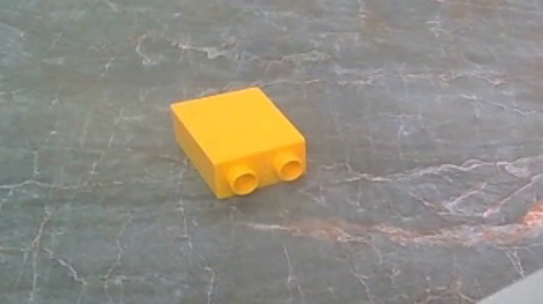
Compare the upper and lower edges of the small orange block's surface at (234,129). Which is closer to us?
Lower
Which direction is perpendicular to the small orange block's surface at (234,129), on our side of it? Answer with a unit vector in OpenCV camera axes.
x=-0.05, y=-0.81, z=-0.59
